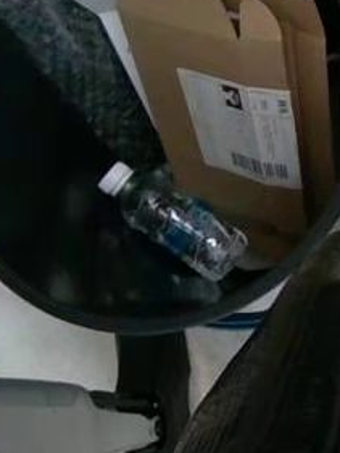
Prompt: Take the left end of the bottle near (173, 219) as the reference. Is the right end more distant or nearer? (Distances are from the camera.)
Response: Nearer

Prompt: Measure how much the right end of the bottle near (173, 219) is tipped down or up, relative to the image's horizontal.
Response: 38 degrees down

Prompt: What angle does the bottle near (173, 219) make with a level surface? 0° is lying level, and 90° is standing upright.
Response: 5 degrees

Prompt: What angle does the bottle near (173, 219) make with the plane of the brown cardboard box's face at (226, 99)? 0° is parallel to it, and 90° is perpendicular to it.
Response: 15 degrees

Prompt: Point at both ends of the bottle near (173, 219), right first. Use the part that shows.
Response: (233, 266) and (109, 170)

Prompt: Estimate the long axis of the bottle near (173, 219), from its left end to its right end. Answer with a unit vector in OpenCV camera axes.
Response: x=0.70, y=0.57, z=-0.43

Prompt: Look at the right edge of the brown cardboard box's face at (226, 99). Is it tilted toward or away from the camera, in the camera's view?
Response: Toward

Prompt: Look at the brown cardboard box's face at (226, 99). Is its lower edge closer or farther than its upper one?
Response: Farther

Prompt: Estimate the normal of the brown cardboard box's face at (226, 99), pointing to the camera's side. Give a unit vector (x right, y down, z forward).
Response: x=-0.52, y=0.70, z=-0.50

